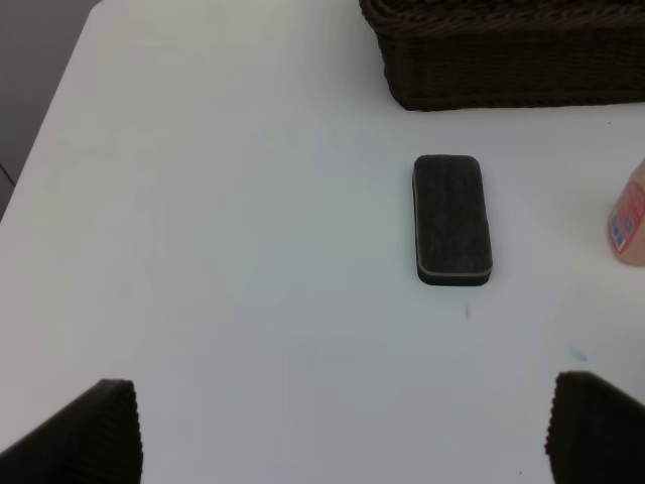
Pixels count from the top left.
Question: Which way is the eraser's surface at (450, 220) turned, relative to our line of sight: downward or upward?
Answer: Upward

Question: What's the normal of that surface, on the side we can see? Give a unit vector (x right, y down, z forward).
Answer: [-0.05, -0.58, -0.81]

